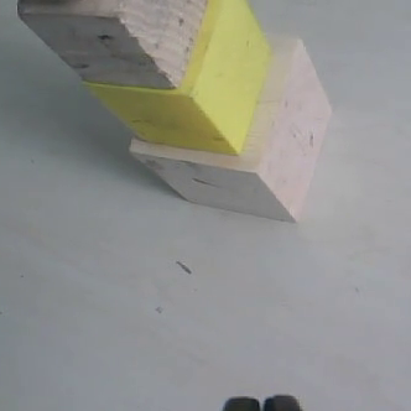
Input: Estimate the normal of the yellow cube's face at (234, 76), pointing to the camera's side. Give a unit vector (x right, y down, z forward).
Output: [0.86, 0.16, -0.49]
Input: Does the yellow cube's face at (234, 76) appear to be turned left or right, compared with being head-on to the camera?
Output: right
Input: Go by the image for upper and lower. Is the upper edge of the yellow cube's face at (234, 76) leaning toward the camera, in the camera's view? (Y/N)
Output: Y
